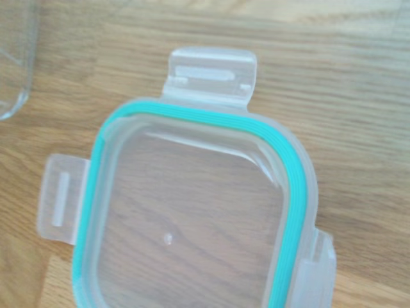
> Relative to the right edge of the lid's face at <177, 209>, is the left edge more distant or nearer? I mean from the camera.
more distant
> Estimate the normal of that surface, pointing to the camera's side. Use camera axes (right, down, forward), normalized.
[-0.38, -0.01, -0.93]
